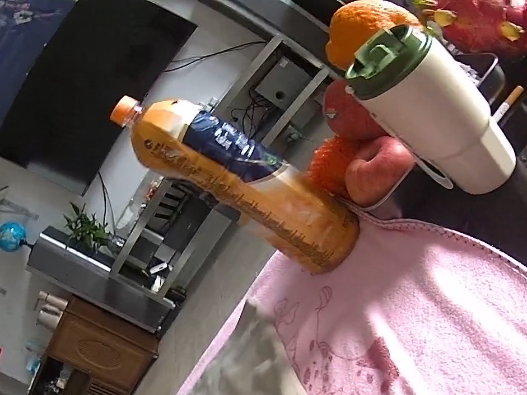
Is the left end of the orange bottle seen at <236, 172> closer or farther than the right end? closer
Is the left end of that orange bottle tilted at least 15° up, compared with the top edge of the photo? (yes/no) yes
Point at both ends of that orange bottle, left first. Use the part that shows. <116, 104> and <350, 252>
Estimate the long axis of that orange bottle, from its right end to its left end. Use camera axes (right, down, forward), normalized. x=-0.80, y=-0.56, z=-0.22
